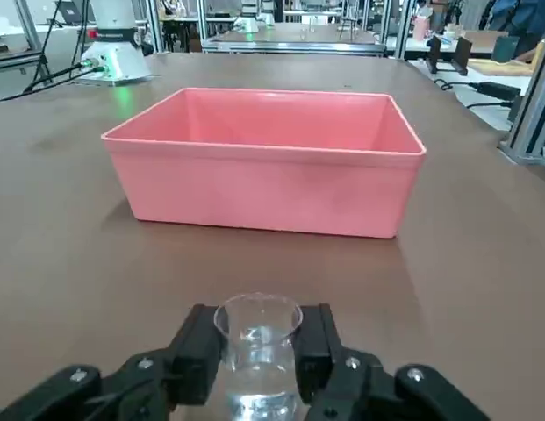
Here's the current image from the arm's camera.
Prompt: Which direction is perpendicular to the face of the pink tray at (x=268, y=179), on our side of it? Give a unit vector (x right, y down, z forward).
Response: x=-0.14, y=0.60, z=-0.79

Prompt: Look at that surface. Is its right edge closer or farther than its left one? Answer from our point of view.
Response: Closer

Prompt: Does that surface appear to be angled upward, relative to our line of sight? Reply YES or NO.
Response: NO

